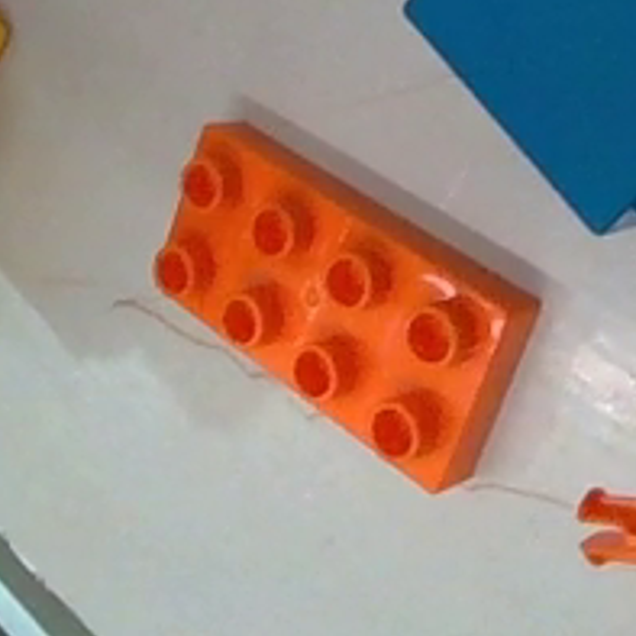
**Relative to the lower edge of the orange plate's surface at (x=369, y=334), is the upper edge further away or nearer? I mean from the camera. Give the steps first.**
Normal (right, down, forward): x=-0.60, y=0.13, z=-0.79
Result: nearer

